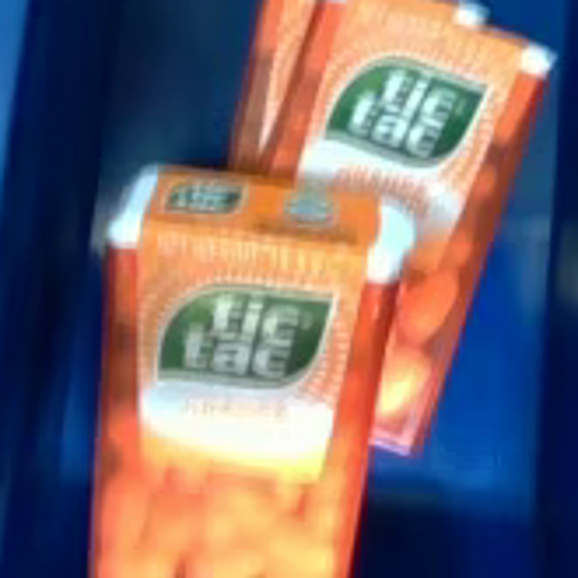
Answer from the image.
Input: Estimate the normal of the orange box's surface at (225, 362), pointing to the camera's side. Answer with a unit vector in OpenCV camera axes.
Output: [0.02, 0.26, -0.97]
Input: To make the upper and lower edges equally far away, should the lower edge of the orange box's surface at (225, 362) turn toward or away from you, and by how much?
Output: turn it 18 deg toward me
